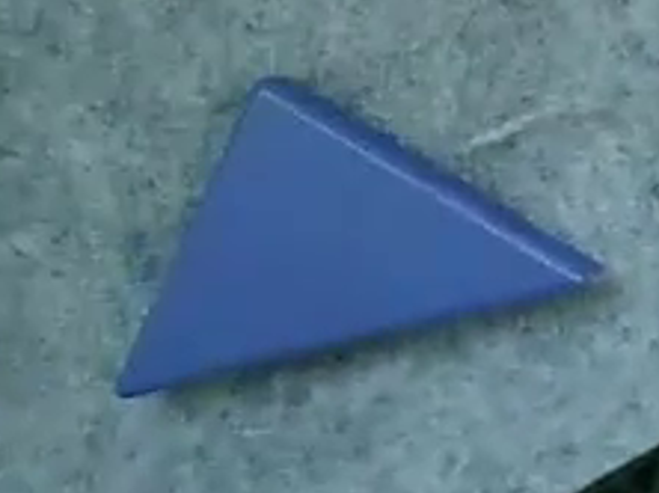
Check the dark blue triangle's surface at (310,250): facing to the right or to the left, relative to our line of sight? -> Left
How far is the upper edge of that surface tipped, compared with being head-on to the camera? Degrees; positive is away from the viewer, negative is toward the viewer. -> -10
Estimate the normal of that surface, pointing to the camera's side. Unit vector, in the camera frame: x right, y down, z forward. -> [-0.45, 0.16, -0.88]
